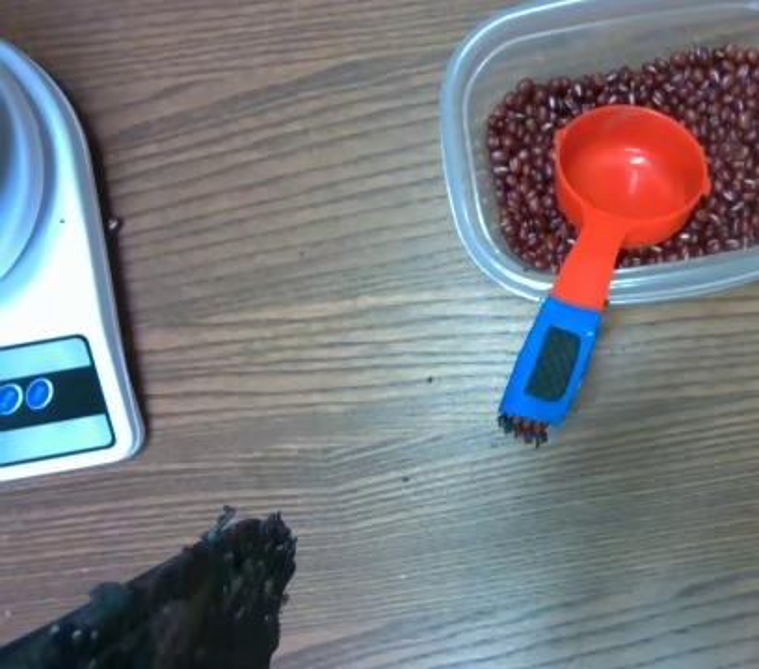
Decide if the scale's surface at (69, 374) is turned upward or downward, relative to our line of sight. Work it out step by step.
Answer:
Normal (right, down, forward): (-0.29, 0.11, -0.95)
Result: Down.
